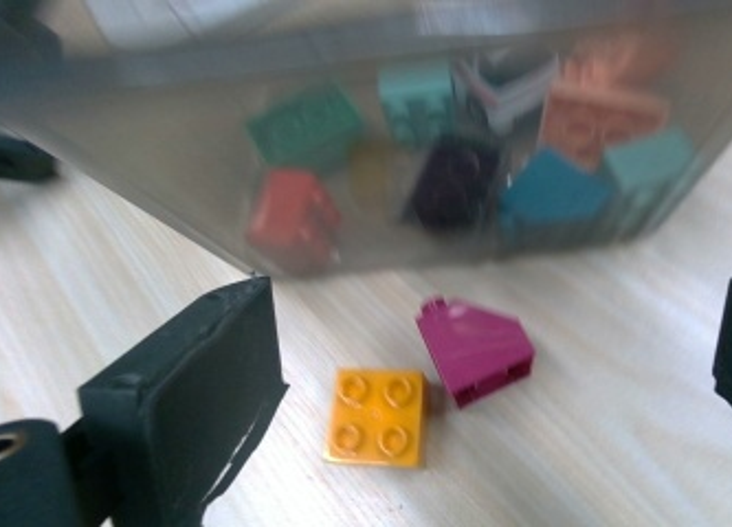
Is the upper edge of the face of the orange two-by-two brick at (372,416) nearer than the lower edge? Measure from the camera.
no
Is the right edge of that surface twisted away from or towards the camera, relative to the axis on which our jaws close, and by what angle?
4 degrees towards
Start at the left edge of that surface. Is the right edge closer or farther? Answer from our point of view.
closer
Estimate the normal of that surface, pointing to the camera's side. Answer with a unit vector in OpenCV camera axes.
[-0.22, -0.46, -0.86]
